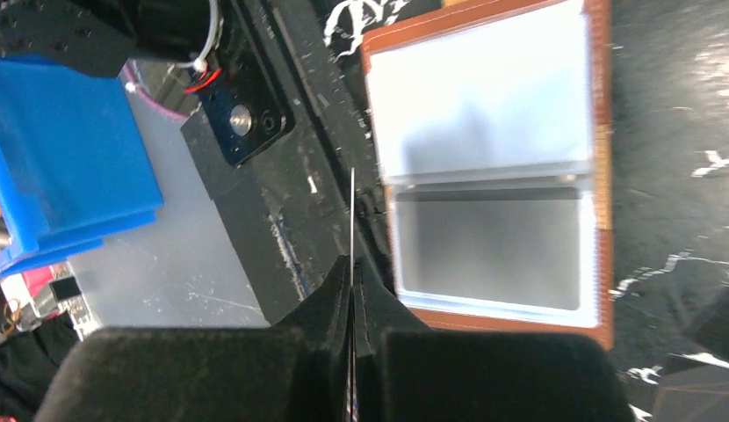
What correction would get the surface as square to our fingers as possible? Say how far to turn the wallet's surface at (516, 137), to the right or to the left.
Turn it 38 deg to the right

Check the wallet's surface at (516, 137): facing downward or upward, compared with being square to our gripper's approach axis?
Upward

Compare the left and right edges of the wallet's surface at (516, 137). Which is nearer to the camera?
The right edge

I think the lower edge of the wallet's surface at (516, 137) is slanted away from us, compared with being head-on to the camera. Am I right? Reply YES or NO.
YES

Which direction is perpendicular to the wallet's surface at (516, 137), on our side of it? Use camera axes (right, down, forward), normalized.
(-0.55, 0.32, -0.77)

